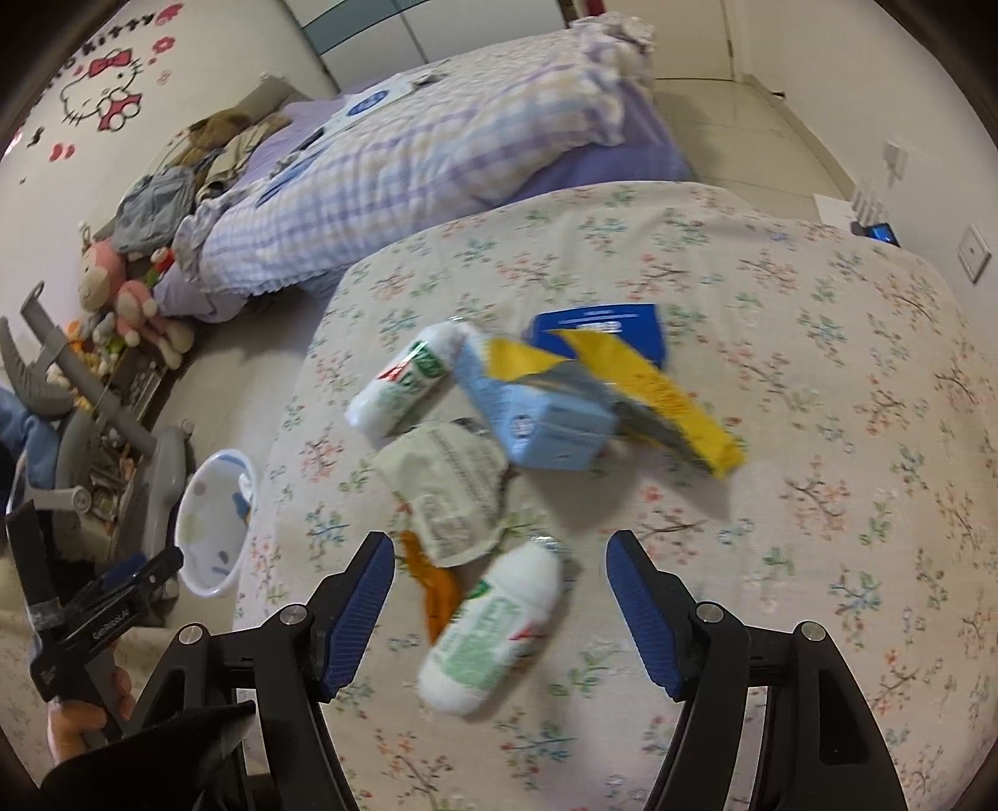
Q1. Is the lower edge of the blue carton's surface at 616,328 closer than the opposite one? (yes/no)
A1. Yes

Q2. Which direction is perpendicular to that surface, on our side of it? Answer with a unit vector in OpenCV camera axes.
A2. [-0.32, -0.46, -0.83]

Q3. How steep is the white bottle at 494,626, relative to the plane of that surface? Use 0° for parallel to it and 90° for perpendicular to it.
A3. 3 deg

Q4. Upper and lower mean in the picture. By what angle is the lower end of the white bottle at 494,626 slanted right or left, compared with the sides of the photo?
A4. Left by 36 deg

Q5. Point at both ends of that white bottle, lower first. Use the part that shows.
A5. 431,707 and 554,540

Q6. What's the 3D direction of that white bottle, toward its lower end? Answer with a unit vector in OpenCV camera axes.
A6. [-0.56, 0.78, -0.28]

